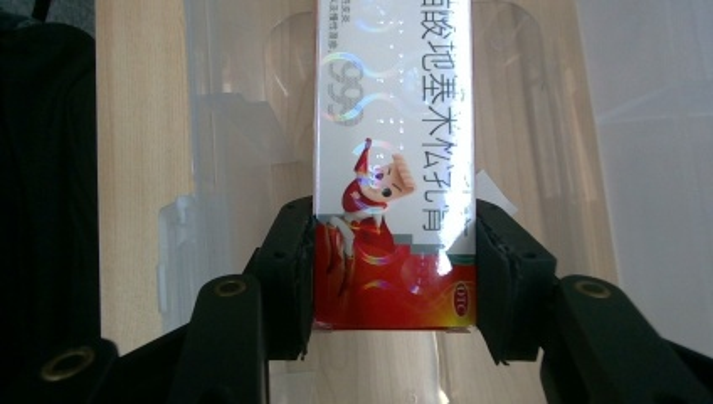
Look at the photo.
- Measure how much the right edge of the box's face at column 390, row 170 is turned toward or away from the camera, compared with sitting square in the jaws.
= 2° toward
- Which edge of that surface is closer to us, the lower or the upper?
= lower
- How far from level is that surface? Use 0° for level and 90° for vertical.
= 4°
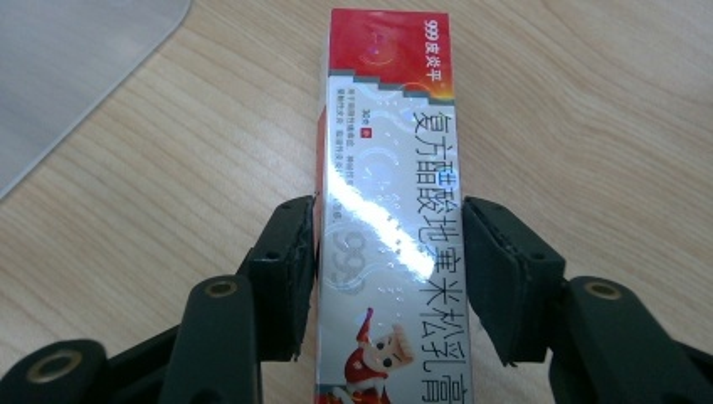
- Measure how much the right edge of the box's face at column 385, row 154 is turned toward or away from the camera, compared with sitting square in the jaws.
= 2° away
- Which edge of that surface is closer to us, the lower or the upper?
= lower
